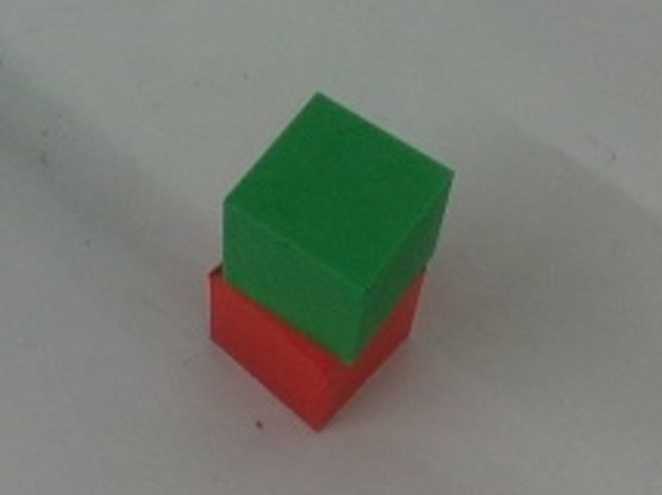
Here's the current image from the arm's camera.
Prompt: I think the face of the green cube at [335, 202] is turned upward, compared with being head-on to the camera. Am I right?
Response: yes

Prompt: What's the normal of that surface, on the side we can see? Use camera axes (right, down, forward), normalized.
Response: (0.11, -0.44, -0.89)

